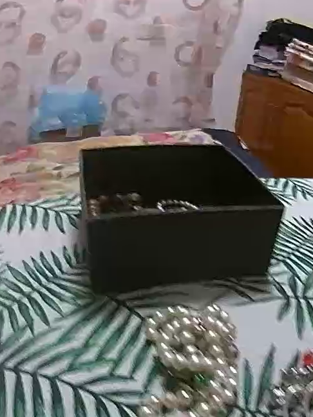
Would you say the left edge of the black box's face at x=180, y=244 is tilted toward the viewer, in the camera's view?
Yep
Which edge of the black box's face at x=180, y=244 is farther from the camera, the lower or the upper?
Lower
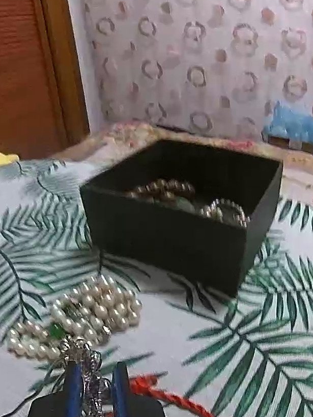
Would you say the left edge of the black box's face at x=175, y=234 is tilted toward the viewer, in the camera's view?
Nope
